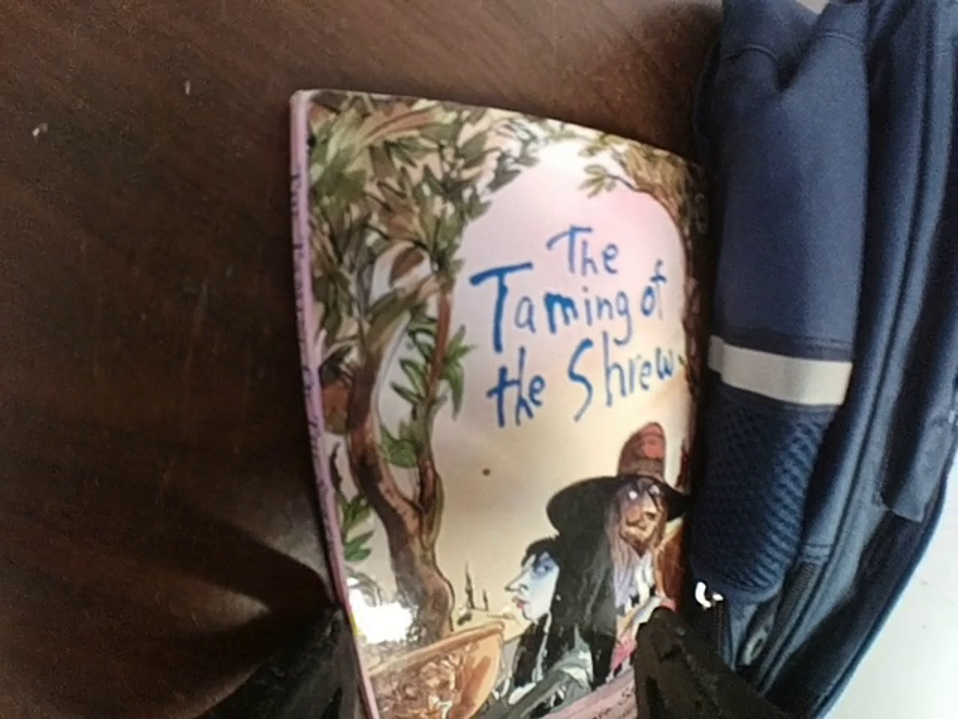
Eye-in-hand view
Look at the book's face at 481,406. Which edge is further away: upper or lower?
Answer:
Lower
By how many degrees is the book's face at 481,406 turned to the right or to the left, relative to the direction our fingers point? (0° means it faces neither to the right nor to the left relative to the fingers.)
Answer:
Right by 33 degrees
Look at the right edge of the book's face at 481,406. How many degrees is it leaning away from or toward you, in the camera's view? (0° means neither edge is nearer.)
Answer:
Away by 31 degrees
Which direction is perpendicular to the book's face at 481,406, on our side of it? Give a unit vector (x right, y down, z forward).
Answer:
(0.50, 0.09, -0.86)
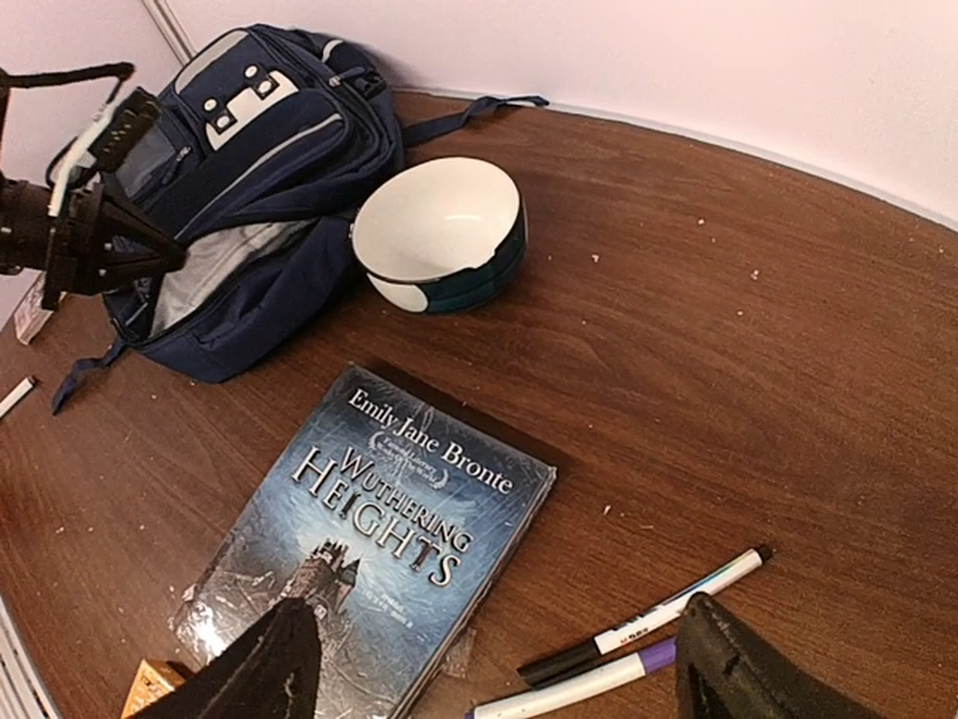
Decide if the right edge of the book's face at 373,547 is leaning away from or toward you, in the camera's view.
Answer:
Toward
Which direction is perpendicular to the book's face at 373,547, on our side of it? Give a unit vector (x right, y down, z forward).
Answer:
(-0.22, -0.49, -0.84)
